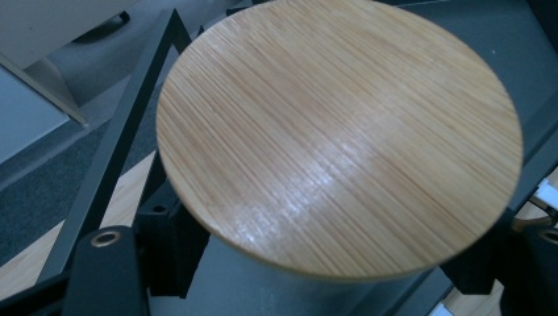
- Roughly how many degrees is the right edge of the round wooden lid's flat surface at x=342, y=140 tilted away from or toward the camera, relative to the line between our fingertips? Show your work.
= Normal (right, down, forward): x=-0.03, y=-0.47, z=-0.88
Line between the fingertips: x=1.00, y=0.01, z=0.00
Result: 2° toward the camera
